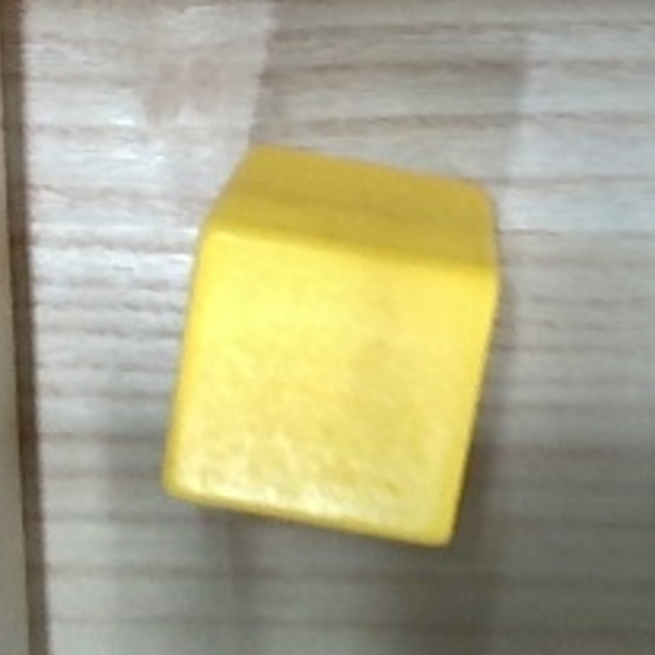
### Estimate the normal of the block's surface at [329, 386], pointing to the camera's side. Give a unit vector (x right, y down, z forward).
(-0.09, 0.37, -0.92)

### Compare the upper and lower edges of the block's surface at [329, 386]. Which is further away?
lower

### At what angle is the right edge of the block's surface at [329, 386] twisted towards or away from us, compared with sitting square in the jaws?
1° towards

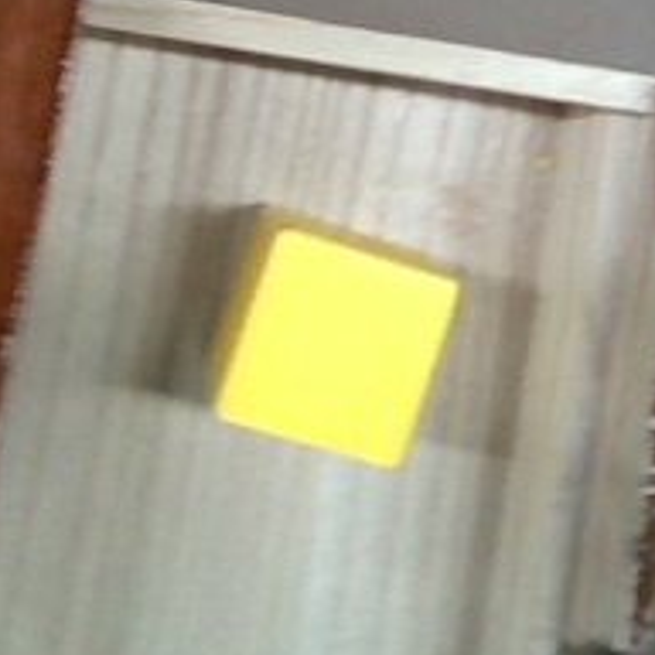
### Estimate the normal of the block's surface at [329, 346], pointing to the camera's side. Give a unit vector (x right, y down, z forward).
(0.10, 0.23, -0.97)

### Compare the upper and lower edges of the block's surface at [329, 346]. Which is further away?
lower

